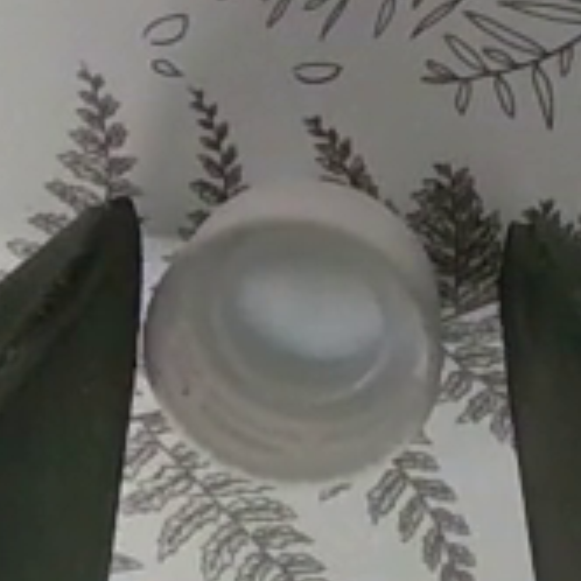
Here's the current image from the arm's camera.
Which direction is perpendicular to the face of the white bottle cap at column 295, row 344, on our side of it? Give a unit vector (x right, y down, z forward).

(-0.09, 0.29, -0.95)

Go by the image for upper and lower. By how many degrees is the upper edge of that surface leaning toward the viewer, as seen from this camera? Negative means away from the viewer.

19

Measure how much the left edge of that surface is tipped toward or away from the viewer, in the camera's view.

5° away

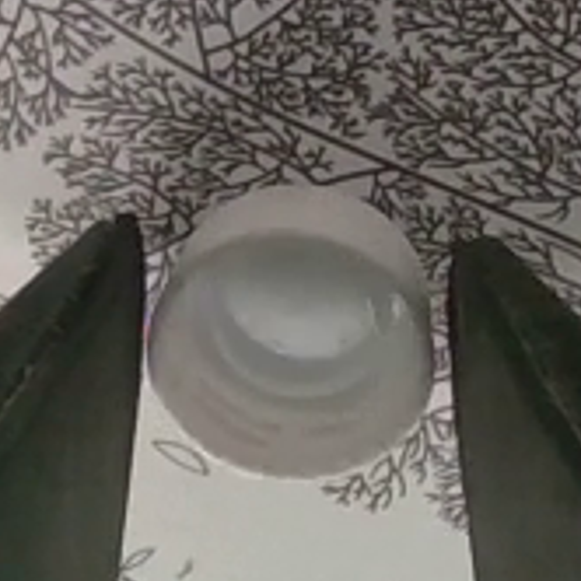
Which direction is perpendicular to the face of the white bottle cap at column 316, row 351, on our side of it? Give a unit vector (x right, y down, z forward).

(-0.07, 0.41, -0.91)

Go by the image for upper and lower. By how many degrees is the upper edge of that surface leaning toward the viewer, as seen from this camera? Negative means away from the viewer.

27

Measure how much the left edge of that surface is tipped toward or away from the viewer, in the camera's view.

3° away

